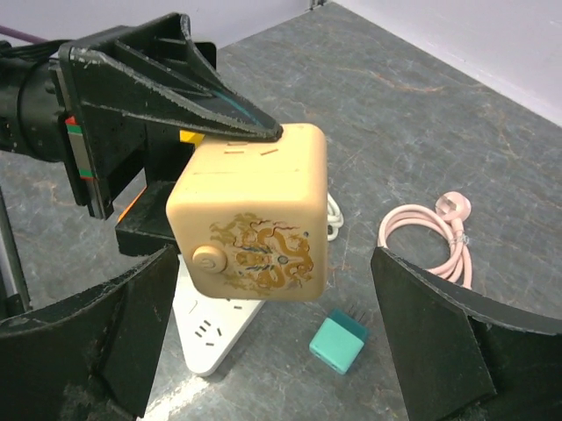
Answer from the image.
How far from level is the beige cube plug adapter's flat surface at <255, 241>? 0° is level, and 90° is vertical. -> 71°.
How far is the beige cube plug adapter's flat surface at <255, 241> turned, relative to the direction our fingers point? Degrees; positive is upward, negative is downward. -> 12
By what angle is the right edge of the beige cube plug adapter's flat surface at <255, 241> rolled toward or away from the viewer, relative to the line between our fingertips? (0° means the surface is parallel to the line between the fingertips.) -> Toward the viewer by 7°.
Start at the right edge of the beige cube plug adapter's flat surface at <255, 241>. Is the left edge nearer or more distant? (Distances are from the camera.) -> More distant.
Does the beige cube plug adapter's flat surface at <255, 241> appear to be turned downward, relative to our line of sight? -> Yep.
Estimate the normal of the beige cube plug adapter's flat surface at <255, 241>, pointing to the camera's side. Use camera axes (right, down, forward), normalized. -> (-0.11, 0.60, -0.79)
